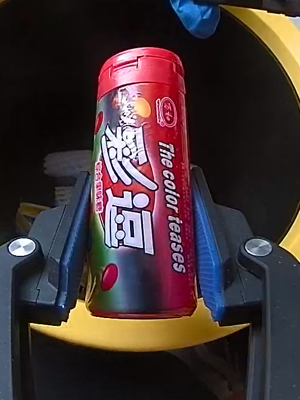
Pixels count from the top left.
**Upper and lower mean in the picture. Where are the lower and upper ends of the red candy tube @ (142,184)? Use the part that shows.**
(143,318) and (141,48)

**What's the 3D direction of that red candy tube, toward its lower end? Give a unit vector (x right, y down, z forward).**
x=0.01, y=0.97, z=-0.23

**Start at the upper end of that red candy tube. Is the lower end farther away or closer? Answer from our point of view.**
closer

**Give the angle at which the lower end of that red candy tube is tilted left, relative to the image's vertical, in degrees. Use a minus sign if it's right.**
0

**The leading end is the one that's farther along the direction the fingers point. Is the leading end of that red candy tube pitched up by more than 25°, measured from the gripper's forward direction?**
yes

